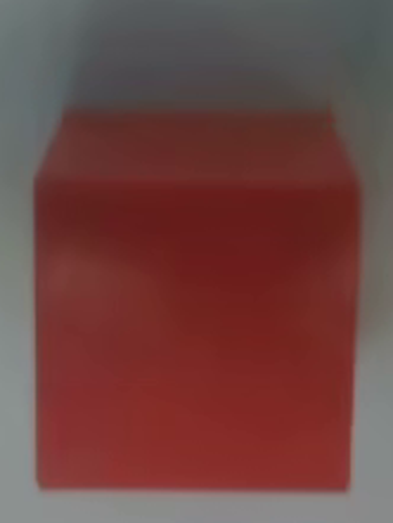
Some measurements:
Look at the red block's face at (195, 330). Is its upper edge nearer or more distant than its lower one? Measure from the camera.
Nearer

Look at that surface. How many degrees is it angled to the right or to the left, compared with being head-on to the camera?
0 deg

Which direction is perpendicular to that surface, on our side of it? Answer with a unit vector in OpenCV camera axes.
(0.01, 0.29, -0.96)

